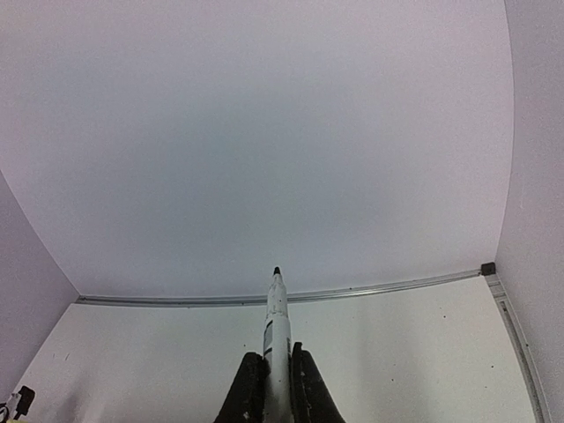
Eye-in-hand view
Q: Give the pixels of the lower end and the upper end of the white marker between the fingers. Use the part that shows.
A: <277, 422> and <280, 267>
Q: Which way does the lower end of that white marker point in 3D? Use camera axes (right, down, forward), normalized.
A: (0.00, 0.32, -0.95)
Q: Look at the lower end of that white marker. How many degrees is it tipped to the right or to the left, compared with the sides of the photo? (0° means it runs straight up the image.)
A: To the left by 1 degree
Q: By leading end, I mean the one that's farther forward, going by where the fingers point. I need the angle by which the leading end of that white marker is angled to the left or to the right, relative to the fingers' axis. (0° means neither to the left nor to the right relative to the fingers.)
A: To the right by 1 degree
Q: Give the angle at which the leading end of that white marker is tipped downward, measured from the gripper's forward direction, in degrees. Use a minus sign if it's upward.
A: 7
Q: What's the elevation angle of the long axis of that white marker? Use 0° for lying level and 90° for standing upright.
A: 11 degrees
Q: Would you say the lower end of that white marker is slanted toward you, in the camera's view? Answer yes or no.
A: Yes
